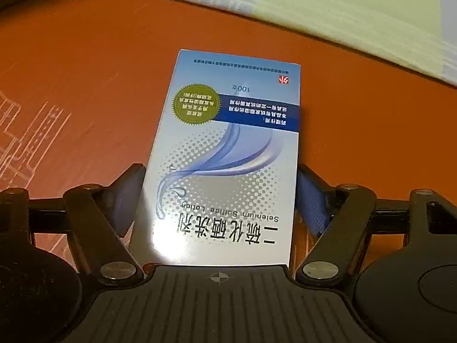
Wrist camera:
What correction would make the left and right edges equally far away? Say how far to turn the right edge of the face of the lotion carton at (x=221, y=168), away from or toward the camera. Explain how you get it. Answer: Normal (right, down, forward): x=-0.01, y=-0.34, z=-0.94
Result: Turn it away from the camera by 1°
